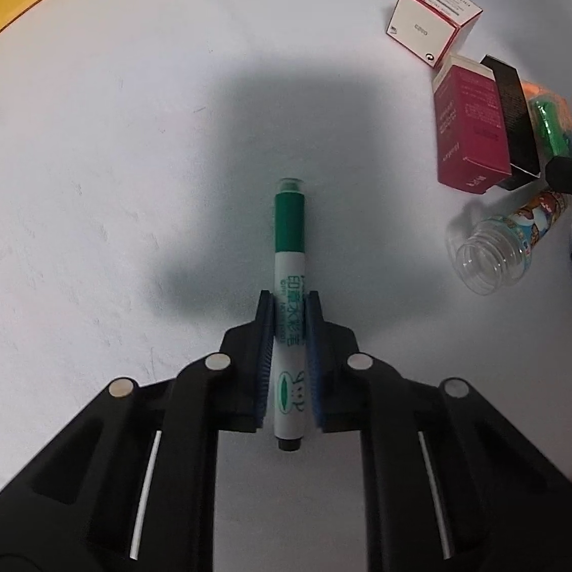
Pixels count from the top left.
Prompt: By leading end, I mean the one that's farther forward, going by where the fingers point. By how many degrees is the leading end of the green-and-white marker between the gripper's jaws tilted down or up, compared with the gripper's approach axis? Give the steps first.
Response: Ends: upper column 290, row 178; lower column 288, row 450
Axis, lower to upper (right, down, forward): x=0.01, y=-1.00, z=0.05
Fingers: x=0.00, y=-0.43, z=0.90
Result: up by 61°

